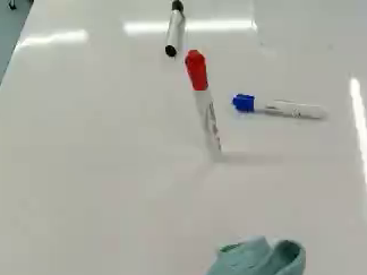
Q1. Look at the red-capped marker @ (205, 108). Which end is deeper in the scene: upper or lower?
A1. The lower end.

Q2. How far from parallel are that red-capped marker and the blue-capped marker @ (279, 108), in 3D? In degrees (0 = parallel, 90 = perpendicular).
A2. 88°.

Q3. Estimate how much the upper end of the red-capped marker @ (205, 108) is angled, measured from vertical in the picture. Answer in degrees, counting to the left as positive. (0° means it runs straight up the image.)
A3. 13

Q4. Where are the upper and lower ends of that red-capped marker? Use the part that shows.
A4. (192, 50) and (216, 158)

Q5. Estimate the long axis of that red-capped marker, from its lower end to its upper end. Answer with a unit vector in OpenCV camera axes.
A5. x=-0.23, y=-0.71, z=-0.67

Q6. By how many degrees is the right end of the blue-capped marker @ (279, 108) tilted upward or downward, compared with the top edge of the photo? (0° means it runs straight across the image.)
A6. Downward by 7°.

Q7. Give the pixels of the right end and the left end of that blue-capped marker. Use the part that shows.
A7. (326, 113) and (232, 102)

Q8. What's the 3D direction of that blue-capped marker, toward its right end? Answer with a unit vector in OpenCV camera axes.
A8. x=0.94, y=0.05, z=-0.32

